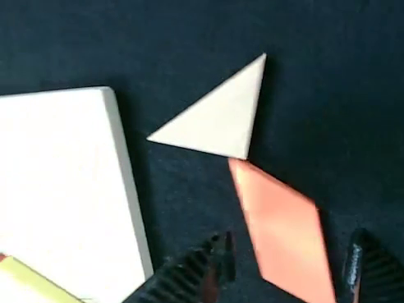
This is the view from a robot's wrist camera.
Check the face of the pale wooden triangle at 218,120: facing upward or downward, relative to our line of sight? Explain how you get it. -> Normal (right, down, forward): [-0.25, 0.24, -0.94]
Result: Down.
